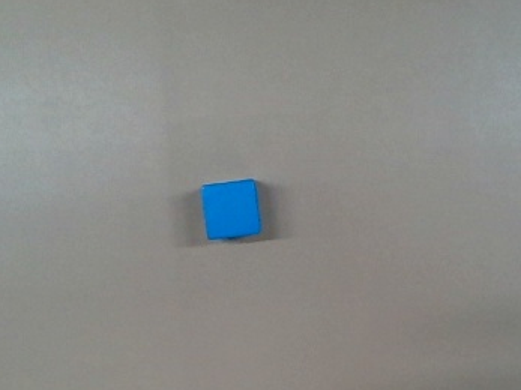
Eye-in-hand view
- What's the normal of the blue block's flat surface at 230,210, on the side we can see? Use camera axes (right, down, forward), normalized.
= x=0.00, y=0.02, z=-1.00
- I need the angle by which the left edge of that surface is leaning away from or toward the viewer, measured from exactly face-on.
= 3 degrees away.
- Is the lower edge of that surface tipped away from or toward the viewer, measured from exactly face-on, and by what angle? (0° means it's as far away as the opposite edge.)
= 2 degrees away.
